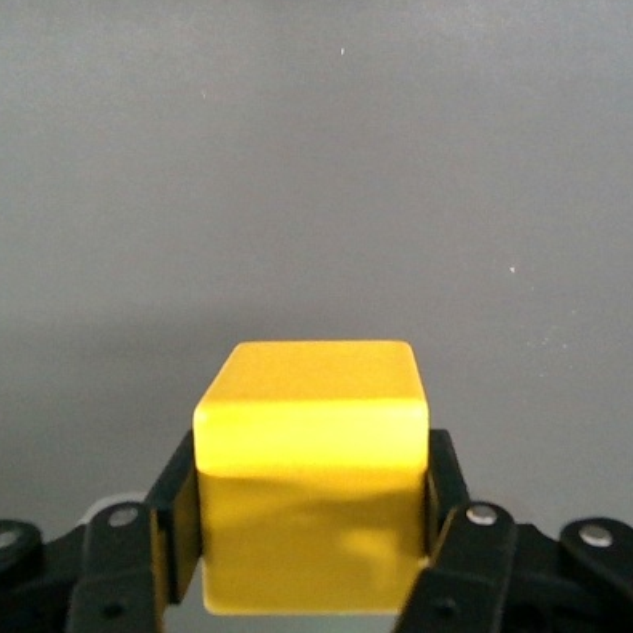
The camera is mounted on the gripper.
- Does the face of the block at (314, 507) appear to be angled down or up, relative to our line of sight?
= Down.
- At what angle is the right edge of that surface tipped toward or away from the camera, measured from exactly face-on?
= 5° toward the camera.
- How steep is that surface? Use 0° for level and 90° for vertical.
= 8°.
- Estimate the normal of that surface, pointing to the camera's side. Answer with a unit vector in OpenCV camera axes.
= (-0.08, 0.17, -0.98)
